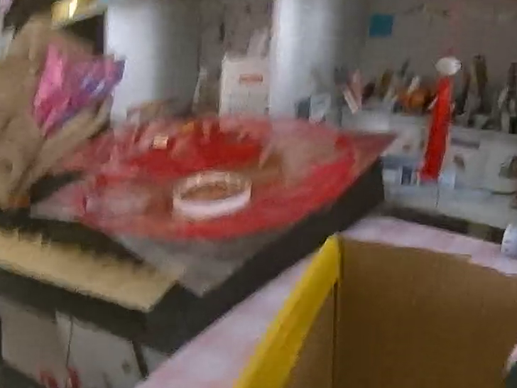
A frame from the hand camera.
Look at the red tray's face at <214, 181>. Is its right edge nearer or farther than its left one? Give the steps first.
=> Normal (right, down, forward): [-0.08, -0.90, -0.43]
Result: nearer
